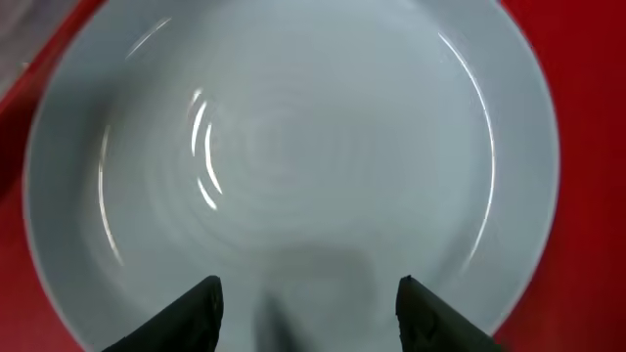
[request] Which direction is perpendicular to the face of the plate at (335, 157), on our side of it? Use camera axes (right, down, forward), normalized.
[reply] [-0.09, -0.26, -0.96]
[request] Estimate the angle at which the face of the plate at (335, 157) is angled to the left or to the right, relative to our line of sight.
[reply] 2 deg left
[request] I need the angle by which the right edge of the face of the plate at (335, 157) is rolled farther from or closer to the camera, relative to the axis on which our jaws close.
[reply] 6 deg closer
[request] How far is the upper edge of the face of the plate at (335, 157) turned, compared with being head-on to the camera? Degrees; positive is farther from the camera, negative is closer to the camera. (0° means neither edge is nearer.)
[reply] 18
